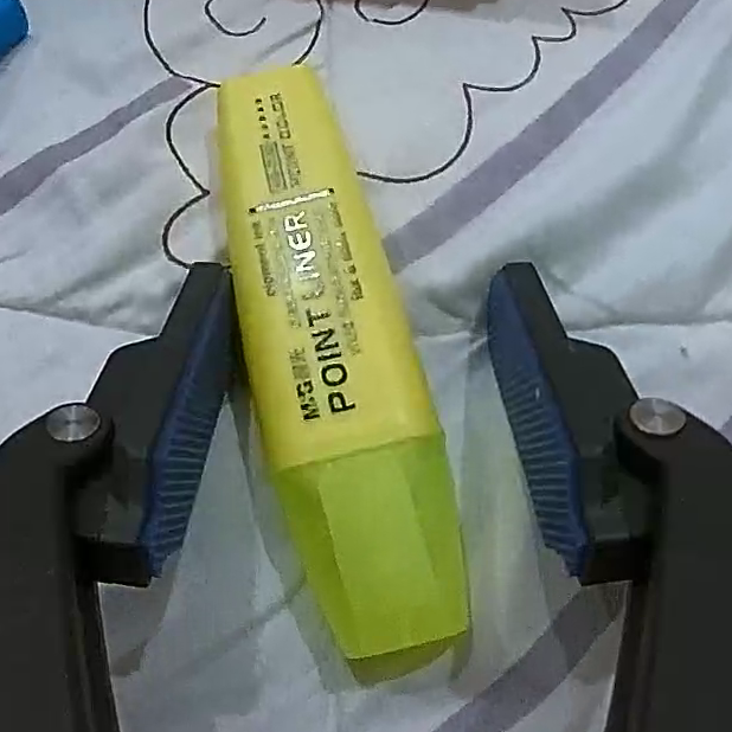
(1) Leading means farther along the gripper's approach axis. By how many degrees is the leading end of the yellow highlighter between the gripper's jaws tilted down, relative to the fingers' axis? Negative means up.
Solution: -35
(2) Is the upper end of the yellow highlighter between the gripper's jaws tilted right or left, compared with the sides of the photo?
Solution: Left
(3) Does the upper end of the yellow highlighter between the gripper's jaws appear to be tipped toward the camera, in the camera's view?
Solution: No
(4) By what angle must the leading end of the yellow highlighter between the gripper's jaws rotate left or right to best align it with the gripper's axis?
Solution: Turn it right by 17°
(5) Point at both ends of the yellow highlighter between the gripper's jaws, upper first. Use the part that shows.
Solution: column 265, row 71 and column 411, row 649
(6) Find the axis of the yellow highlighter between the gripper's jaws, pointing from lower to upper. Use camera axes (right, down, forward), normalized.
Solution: (-0.24, -0.92, 0.31)
